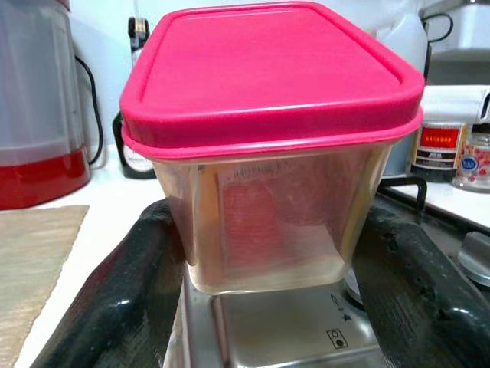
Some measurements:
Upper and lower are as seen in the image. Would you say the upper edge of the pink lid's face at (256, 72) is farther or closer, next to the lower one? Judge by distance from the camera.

Farther.

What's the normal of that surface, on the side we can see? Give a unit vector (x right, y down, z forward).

(-0.05, -0.77, -0.63)

